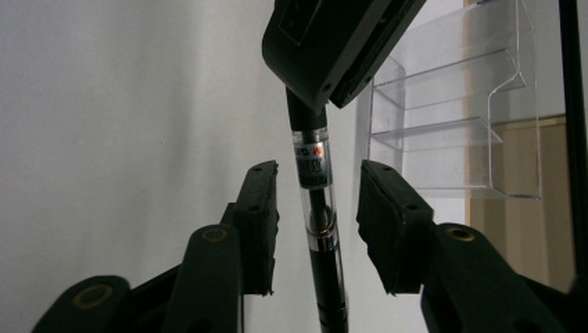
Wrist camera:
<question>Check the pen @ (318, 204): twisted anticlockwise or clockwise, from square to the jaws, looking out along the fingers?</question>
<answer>anticlockwise</answer>
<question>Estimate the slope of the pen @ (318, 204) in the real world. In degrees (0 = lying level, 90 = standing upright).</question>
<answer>8°</answer>
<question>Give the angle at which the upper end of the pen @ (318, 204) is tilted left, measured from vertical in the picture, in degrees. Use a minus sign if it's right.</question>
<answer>8</answer>
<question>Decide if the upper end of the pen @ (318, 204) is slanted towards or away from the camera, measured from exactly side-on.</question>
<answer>towards</answer>
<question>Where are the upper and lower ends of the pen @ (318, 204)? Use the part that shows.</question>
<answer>(303, 88) and (336, 332)</answer>
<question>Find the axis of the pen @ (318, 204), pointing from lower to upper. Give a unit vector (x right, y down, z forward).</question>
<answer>x=-0.15, y=-0.95, z=-0.28</answer>
